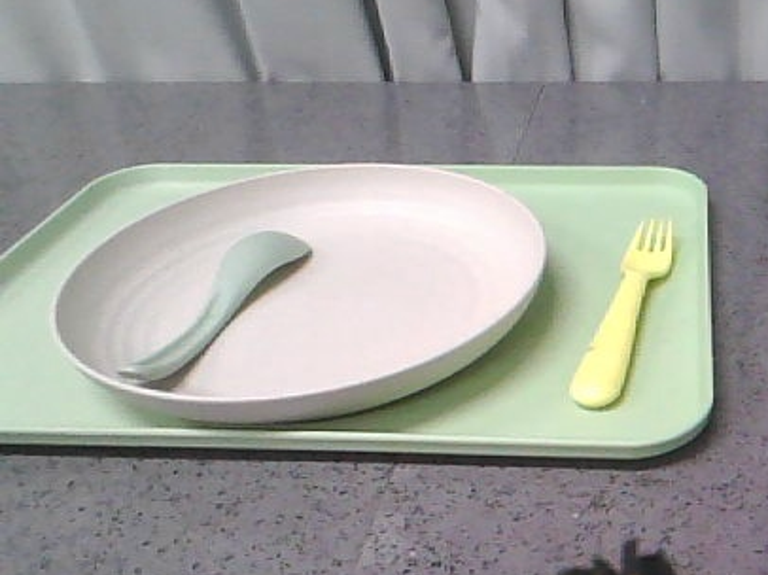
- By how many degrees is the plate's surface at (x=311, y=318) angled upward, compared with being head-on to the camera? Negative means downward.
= 57
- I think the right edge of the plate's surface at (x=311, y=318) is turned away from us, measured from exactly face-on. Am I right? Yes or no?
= no
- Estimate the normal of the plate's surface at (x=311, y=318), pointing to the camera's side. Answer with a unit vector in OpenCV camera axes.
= x=-0.14, y=-0.84, z=-0.52
